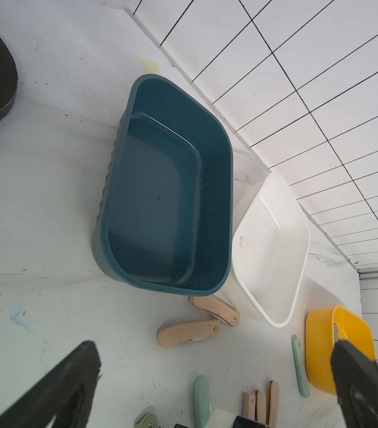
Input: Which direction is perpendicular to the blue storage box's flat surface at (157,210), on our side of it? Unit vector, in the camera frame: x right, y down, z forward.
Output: (0.62, -0.24, -0.74)
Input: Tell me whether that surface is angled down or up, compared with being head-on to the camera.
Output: Up
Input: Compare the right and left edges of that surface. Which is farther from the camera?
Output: The right edge
